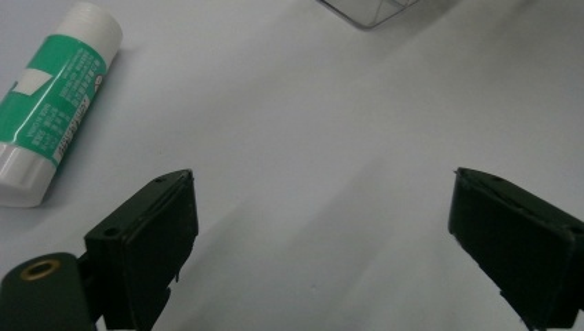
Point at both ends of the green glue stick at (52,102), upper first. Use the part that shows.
(99,7) and (0,205)
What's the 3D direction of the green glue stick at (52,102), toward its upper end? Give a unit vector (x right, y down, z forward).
(0.00, -0.88, 0.48)
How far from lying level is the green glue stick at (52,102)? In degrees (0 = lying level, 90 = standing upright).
2 degrees
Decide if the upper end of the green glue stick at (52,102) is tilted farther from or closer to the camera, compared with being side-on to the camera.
farther from the camera
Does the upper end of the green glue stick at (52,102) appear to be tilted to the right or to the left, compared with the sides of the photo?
to the right
